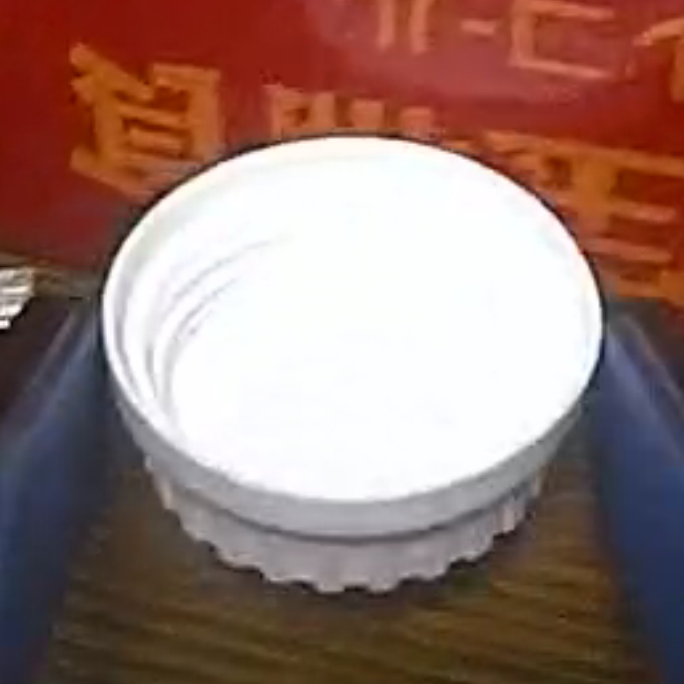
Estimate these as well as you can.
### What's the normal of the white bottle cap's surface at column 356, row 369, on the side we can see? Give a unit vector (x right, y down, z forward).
[0.01, -0.70, -0.72]

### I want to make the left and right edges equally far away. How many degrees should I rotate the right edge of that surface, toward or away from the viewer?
turn it toward the viewer by 1 degree

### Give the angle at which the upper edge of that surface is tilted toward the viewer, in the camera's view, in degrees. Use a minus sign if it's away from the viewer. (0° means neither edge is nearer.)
-43

